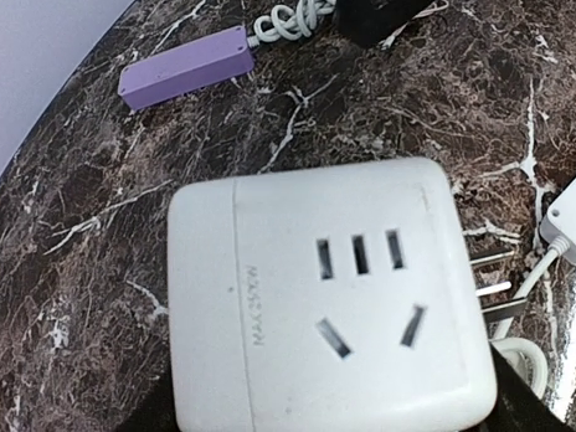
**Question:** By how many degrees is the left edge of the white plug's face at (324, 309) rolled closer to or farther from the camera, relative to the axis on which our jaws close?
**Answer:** closer by 3 degrees

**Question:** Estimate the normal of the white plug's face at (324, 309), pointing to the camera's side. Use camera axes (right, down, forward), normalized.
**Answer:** (-0.09, -0.33, -0.94)

